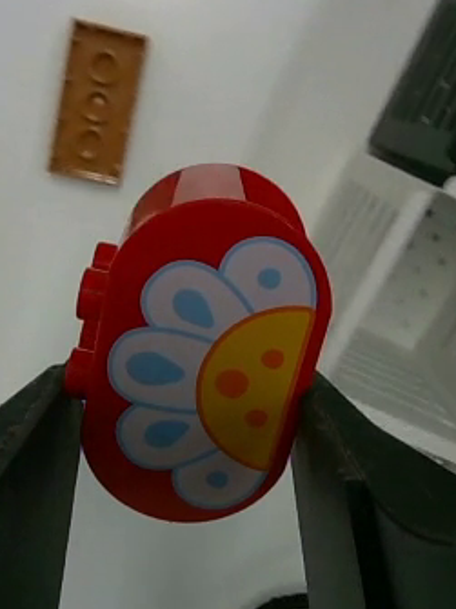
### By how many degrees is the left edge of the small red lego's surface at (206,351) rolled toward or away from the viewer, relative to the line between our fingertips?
1 degree toward

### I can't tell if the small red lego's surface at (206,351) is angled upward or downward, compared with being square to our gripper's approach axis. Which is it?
up

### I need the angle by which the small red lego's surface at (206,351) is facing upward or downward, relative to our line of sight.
27 degrees down

